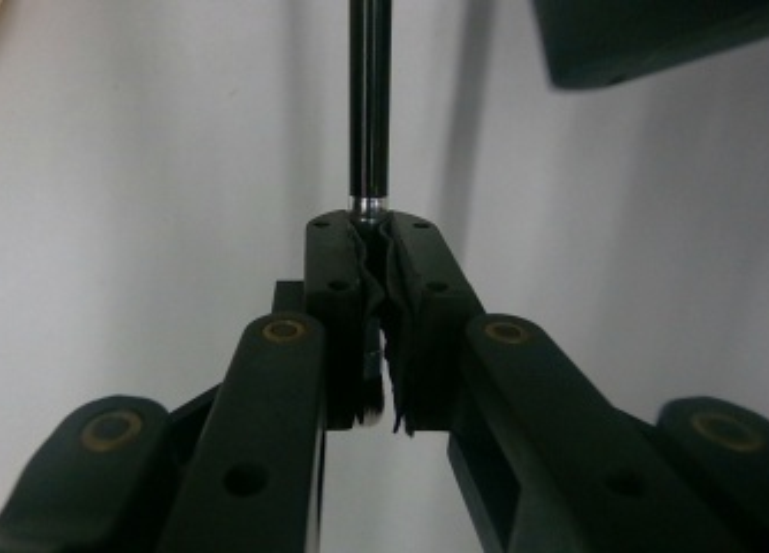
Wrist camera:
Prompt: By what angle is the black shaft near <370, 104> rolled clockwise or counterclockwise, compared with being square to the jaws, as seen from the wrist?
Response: 0 deg

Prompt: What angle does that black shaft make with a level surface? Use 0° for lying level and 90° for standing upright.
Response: 4 deg

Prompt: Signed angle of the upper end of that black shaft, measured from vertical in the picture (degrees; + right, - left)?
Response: 1

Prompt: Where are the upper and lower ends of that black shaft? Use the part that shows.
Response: <372, 0> and <368, 197>

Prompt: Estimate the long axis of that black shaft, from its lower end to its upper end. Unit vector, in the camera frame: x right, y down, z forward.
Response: x=0.03, y=-0.96, z=-0.27

